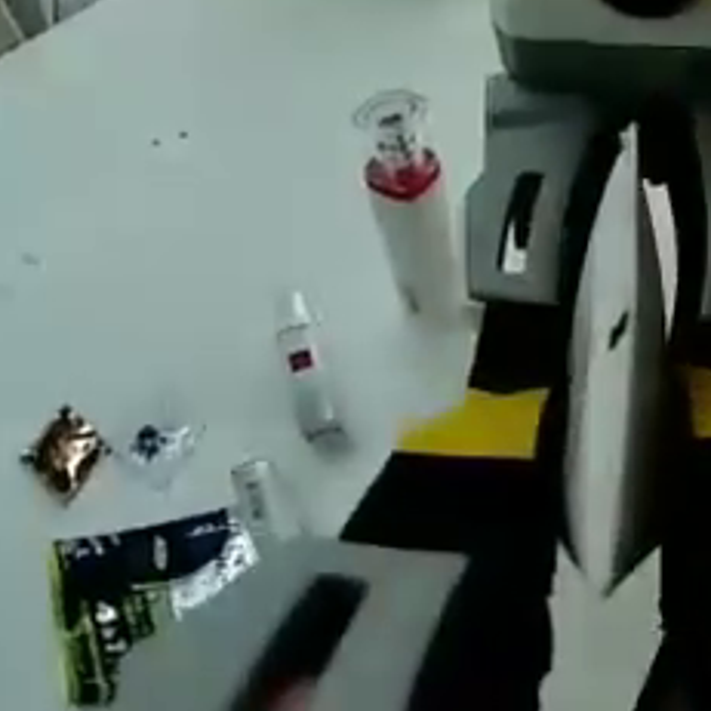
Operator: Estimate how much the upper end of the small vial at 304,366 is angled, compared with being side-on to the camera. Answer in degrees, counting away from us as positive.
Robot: 37
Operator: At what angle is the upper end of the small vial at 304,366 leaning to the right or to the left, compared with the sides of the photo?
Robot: 12° to the left
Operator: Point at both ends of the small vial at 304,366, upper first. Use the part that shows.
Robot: 290,290 and 322,440
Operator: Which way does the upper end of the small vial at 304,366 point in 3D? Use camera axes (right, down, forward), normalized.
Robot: (-0.19, -0.78, 0.60)
